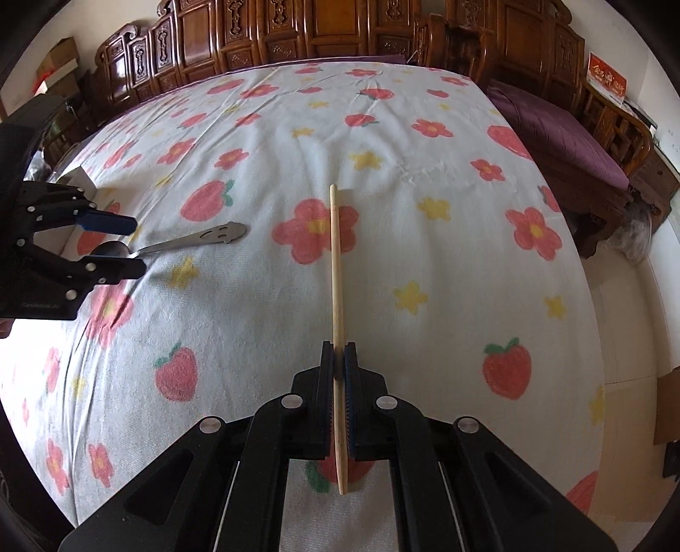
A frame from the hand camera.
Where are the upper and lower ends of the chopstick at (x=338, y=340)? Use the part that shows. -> (x=334, y=184) and (x=342, y=494)
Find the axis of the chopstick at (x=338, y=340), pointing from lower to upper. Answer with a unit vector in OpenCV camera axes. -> [-0.03, -0.86, 0.51]
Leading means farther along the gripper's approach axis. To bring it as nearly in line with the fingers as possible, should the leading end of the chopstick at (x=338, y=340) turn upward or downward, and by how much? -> turn it down by 47 degrees
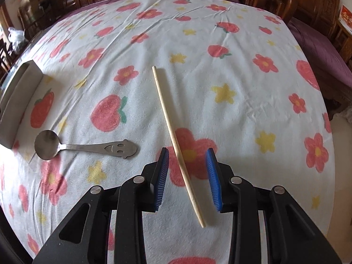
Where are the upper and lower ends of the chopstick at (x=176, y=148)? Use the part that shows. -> (x=152, y=66) and (x=204, y=227)
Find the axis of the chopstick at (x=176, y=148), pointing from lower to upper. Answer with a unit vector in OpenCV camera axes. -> [-0.28, -0.89, 0.36]
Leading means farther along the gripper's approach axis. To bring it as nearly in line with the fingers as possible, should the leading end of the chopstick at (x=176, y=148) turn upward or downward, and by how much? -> turn it down by 48 degrees
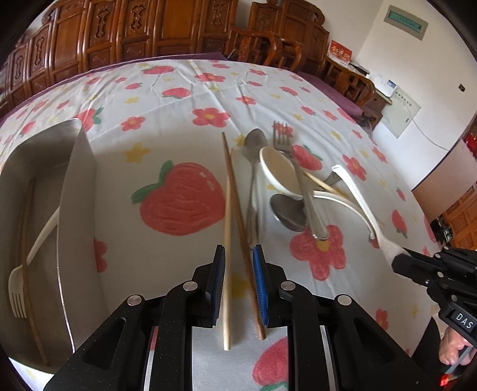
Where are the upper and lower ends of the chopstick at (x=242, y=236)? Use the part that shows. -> (x=223, y=132) and (x=262, y=339)
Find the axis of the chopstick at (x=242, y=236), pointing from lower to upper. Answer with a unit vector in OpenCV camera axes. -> [-0.16, -0.82, 0.55]
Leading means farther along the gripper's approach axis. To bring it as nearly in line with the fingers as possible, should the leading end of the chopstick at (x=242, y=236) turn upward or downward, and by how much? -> turn it down by 44 degrees
